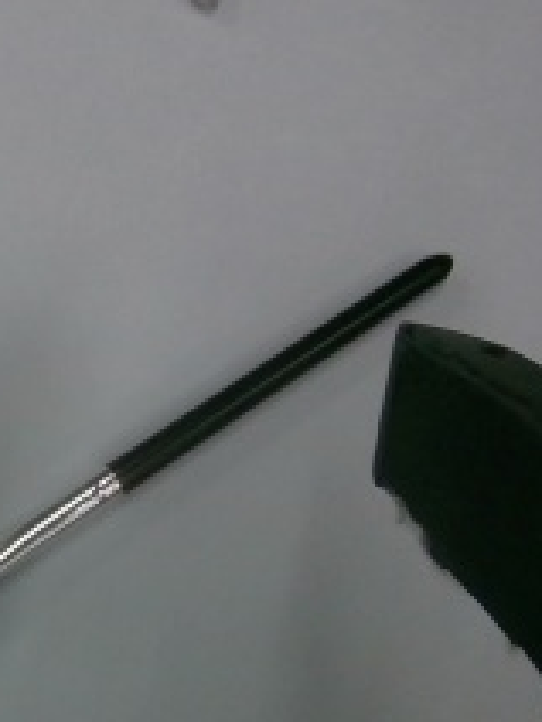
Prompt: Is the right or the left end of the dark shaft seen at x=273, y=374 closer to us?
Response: Left.

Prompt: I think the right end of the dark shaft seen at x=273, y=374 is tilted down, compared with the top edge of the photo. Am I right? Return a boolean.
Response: False

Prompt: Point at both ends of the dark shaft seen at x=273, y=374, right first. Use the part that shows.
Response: x=448, y=256 and x=118, y=479

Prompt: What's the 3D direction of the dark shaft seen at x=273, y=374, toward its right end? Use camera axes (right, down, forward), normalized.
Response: x=0.71, y=-0.51, z=0.49

